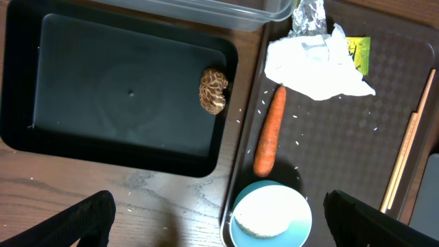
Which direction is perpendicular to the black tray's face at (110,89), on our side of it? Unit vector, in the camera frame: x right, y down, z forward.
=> [0.09, 0.15, -0.98]
